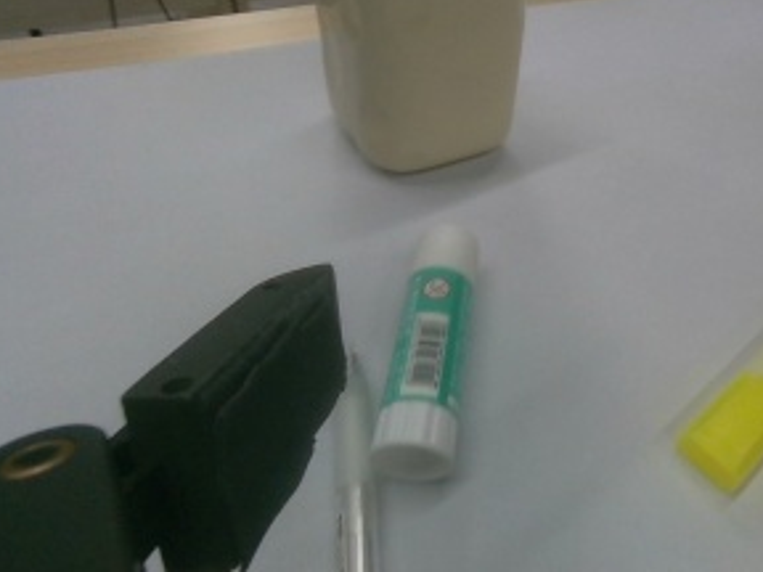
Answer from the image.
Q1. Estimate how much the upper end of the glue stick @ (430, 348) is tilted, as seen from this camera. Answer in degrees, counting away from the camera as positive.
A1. 36

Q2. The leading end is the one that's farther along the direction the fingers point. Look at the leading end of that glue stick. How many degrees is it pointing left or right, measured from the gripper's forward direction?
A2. right by 2°

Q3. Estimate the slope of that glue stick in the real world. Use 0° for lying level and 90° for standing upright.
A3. 1°

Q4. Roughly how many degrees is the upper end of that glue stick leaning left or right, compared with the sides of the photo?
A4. right by 10°

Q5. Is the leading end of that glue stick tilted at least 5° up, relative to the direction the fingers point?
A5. yes

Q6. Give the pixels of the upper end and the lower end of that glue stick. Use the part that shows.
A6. (452, 226) and (406, 479)

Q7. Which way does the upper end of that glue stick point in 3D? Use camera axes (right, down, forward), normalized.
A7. [0.20, -0.75, 0.63]

